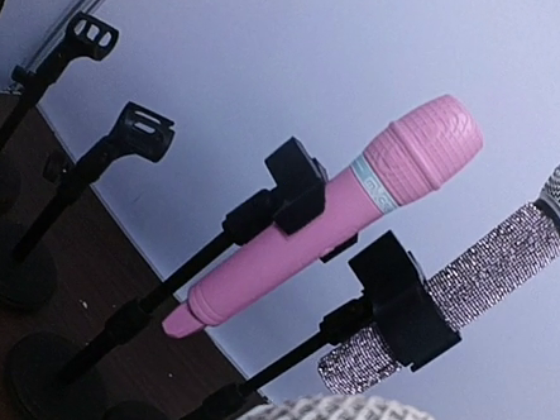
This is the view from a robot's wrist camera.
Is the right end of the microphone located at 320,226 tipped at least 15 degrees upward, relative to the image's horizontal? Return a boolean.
True

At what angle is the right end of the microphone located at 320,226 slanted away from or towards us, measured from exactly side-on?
Towards us by 19 degrees

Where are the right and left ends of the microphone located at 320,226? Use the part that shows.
471,116 and 169,336

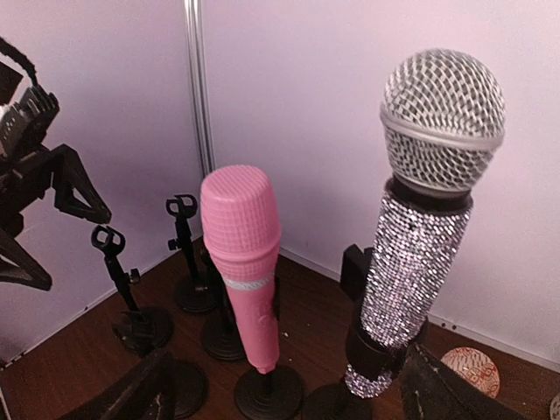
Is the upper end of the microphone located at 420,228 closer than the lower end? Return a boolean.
True

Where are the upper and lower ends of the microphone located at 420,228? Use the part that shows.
455,51 and 354,395

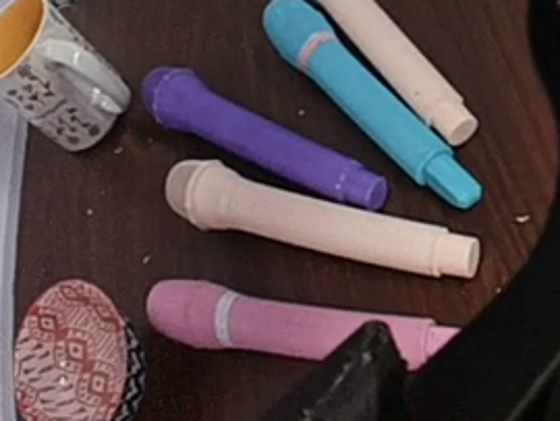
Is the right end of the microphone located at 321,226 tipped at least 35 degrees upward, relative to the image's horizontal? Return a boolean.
False

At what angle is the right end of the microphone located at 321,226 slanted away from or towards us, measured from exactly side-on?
Towards us by 29 degrees

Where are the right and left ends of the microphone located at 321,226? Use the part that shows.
479,260 and 165,183

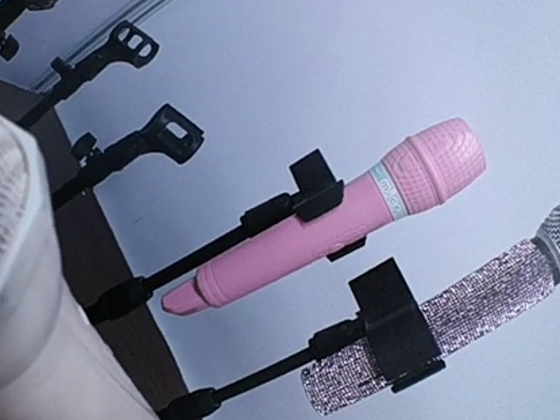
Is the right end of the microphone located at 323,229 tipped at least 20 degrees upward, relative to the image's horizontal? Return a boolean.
True

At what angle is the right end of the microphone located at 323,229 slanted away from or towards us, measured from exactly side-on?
Towards us by 10 degrees

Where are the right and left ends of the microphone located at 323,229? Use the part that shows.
477,138 and 165,312

